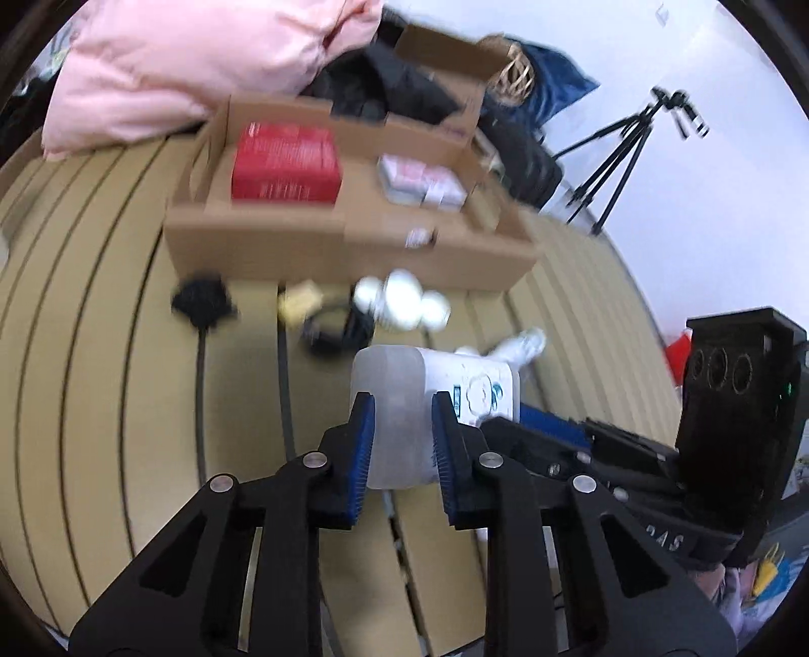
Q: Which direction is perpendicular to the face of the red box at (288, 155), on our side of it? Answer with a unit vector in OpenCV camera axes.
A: [0.39, -0.45, -0.80]
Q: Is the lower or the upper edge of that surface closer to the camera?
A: lower
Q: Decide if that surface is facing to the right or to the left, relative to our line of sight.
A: right
